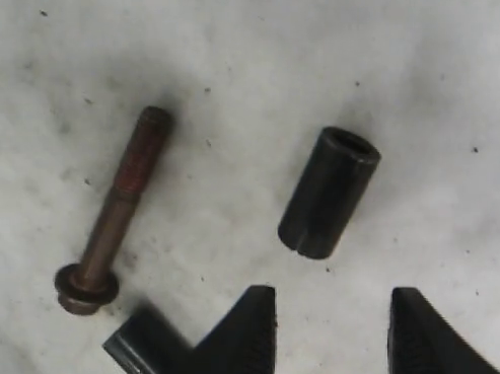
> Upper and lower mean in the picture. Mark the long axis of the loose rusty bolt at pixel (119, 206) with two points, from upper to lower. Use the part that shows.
(161, 108) and (74, 314)
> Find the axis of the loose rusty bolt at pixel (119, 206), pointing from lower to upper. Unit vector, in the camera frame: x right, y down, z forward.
[0.41, -0.83, -0.39]
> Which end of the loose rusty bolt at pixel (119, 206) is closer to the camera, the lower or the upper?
the upper end
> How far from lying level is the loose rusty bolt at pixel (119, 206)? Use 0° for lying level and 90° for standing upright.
3 deg
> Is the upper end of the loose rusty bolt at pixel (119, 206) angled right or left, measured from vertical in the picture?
right
